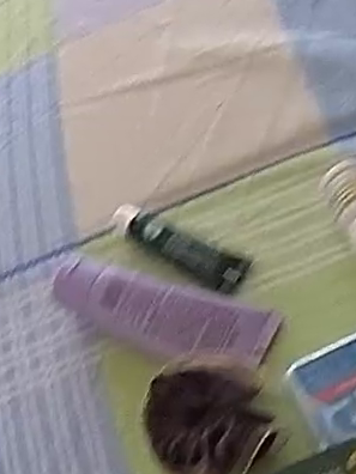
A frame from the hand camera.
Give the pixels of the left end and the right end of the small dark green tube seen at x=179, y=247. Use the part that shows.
x=115, y=211 and x=242, y=283

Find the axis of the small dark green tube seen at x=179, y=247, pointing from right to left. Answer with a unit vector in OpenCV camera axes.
[-0.74, -0.42, 0.52]

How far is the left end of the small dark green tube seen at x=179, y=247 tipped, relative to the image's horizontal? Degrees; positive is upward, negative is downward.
30

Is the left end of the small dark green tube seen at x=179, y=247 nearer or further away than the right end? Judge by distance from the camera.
Further away

